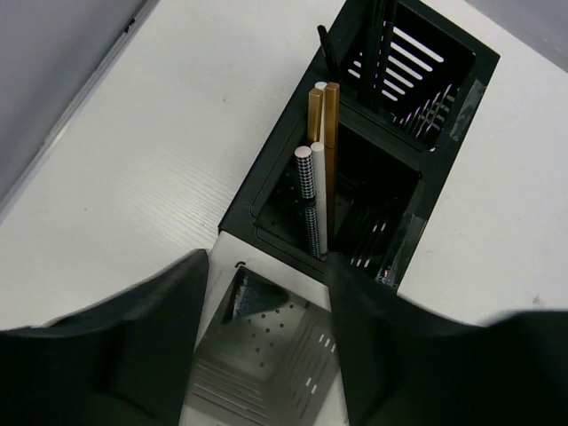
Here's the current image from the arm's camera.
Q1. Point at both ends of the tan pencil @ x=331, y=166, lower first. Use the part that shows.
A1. x=330, y=245 and x=331, y=82

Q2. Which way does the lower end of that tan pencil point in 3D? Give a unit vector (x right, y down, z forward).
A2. x=0.10, y=0.65, z=0.75

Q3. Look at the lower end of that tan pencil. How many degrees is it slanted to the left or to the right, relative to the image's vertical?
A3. 0 degrees.

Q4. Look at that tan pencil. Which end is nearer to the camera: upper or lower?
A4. Upper.

